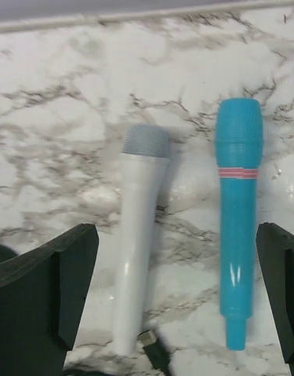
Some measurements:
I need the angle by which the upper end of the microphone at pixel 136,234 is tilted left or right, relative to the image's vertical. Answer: right by 6°
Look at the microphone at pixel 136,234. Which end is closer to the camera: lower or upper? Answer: the upper end
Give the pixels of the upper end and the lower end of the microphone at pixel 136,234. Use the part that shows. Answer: 148,124 and 123,355
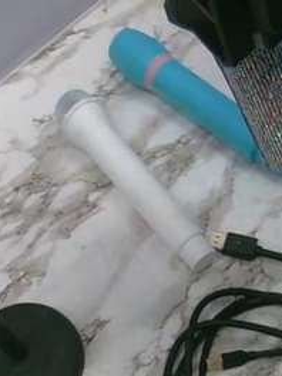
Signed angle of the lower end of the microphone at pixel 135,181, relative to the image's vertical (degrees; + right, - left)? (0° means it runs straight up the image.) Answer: 40
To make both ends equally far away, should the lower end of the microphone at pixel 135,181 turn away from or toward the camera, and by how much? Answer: turn it away from the camera by 31°
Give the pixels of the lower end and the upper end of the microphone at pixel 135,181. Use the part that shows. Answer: 205,266 and 62,95
